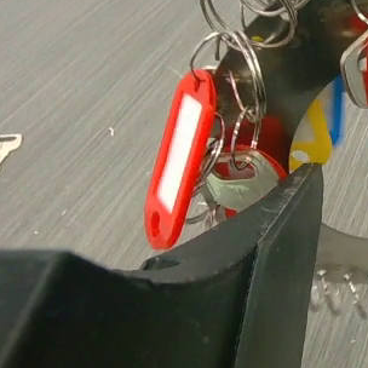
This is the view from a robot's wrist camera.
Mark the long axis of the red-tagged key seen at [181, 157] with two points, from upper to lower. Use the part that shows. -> [201, 69] and [159, 249]
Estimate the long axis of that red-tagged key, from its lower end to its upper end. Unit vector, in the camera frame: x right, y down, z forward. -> x=0.19, y=-0.95, z=-0.25
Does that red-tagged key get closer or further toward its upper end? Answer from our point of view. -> Closer
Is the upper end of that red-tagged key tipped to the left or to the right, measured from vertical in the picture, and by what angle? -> Right by 13°
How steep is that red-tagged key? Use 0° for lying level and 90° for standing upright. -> 46°
